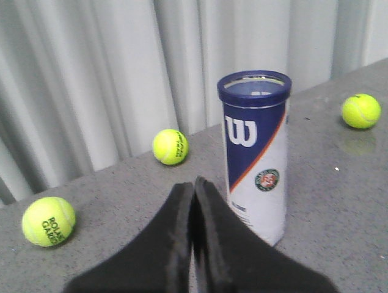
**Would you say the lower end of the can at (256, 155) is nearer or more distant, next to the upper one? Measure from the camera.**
more distant

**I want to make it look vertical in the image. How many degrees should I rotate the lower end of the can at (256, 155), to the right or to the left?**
turn it left by 3°

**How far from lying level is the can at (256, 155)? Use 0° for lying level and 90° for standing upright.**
87°

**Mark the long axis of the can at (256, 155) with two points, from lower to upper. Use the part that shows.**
(261, 244) and (252, 70)

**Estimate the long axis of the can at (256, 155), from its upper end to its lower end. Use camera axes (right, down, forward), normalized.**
x=0.14, y=0.85, z=0.51

